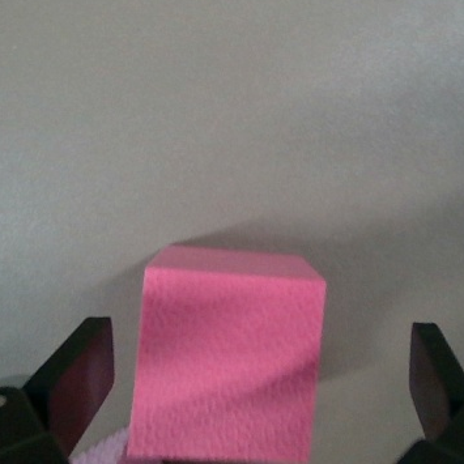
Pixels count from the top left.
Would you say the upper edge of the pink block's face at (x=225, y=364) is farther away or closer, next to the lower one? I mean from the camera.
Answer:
closer
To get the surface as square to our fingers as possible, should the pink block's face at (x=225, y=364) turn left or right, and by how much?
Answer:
turn it 7 degrees left
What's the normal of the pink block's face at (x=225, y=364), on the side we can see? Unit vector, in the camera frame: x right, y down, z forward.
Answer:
(0.00, 0.09, -1.00)
